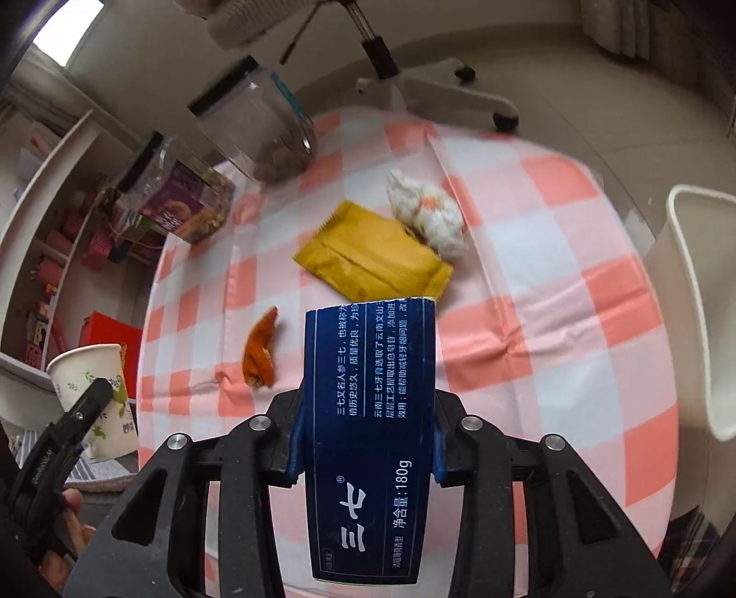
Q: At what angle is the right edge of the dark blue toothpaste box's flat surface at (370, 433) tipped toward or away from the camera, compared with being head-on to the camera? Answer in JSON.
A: {"direction": "toward", "degrees": 10}
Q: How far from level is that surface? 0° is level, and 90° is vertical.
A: 15 deg
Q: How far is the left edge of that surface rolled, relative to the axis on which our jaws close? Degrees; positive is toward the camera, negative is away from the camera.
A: -11
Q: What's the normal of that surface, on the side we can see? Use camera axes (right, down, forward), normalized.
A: (-0.18, -0.27, -0.95)
